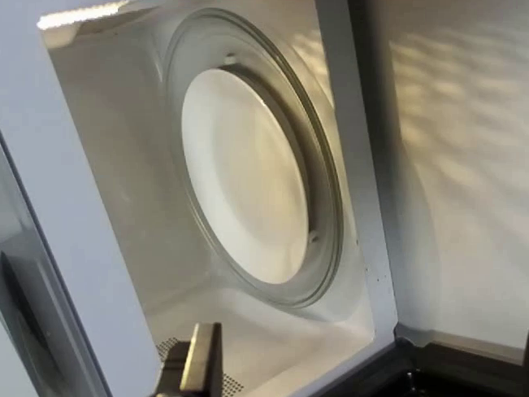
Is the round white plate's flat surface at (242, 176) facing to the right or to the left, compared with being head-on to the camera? to the left
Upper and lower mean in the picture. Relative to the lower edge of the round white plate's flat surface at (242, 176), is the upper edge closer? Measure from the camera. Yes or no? yes
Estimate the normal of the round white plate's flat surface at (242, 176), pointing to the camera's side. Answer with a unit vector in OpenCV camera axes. x=-0.81, y=0.29, z=-0.51
